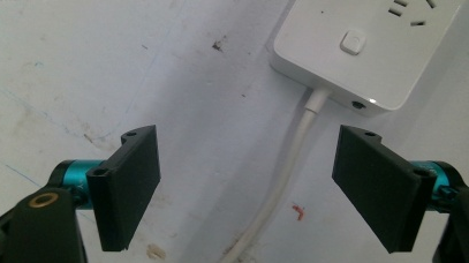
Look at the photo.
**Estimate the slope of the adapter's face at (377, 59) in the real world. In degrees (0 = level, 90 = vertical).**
1°.

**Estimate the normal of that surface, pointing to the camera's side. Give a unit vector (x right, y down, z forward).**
x=-0.09, y=-0.06, z=-0.99

